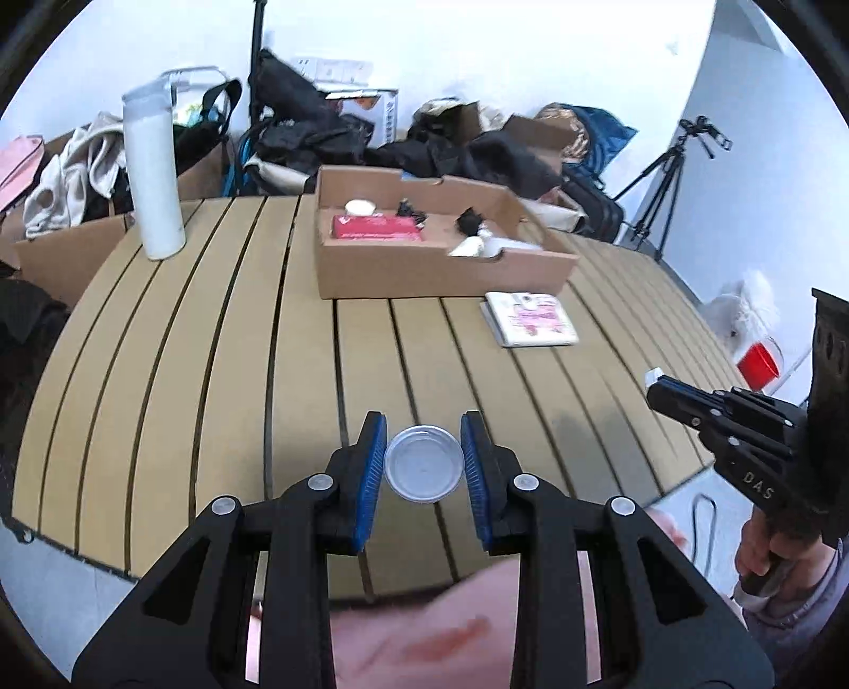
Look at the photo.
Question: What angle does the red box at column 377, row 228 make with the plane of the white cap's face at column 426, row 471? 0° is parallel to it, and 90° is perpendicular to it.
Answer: 14°

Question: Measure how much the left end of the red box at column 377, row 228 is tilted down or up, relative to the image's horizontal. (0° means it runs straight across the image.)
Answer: up by 2°

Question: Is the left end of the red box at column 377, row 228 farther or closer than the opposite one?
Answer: closer

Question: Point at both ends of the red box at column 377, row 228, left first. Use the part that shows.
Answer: column 332, row 227 and column 422, row 230

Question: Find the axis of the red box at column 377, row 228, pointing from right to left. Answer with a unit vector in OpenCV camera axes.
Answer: x=-0.93, y=0.07, z=-0.37

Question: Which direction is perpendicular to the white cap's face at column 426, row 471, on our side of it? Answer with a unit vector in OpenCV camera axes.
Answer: x=0.04, y=-0.51, z=-0.86

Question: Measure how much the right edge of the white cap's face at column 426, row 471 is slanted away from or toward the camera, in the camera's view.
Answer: away by 3°

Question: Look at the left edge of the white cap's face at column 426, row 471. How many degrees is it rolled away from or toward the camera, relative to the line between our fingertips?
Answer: toward by 1°

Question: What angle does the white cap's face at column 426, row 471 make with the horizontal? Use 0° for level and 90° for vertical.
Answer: 16°

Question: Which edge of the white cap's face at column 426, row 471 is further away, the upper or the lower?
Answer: upper

